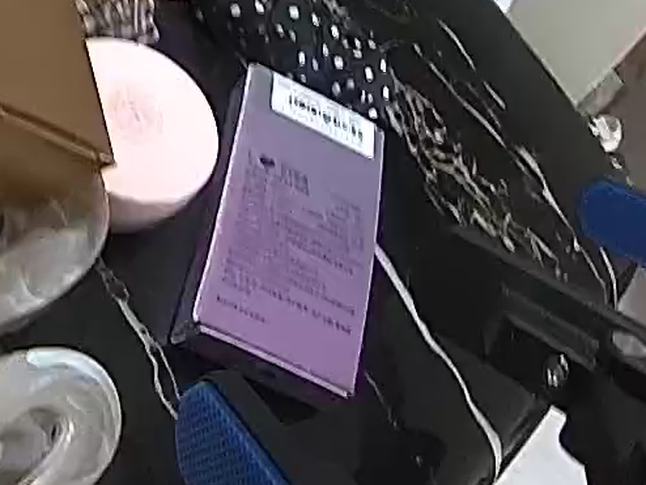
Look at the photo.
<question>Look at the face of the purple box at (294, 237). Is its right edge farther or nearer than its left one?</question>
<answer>Farther.</answer>
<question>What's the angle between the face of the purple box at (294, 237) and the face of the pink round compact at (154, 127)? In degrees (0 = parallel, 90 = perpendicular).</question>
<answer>3°.</answer>
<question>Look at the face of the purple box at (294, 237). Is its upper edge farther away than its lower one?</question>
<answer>Yes.</answer>
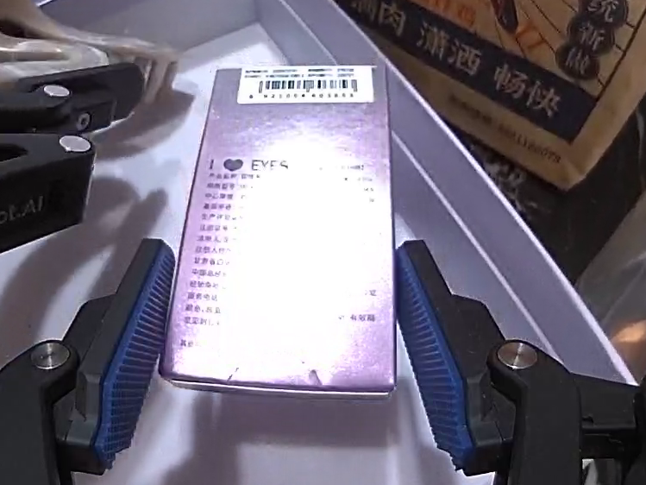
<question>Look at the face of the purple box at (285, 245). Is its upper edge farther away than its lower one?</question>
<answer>Yes.</answer>
